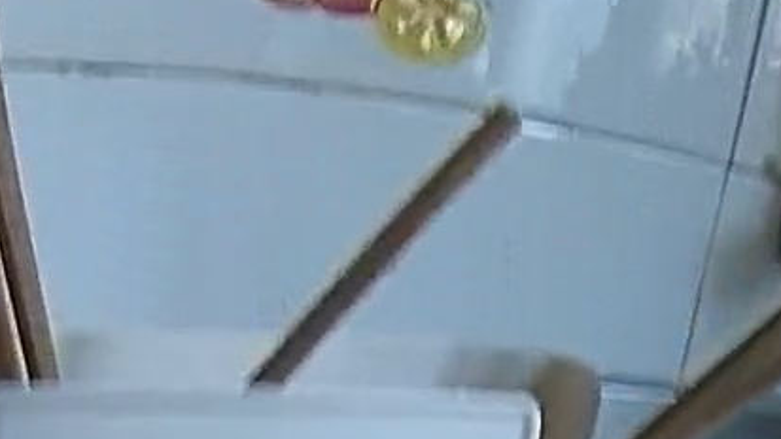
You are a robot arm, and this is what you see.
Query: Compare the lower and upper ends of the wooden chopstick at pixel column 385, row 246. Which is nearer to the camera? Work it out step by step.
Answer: Ends: upper column 515, row 110; lower column 260, row 389
Axis, lower to upper (right, down, forward): x=0.64, y=-0.74, z=-0.19
Result: upper
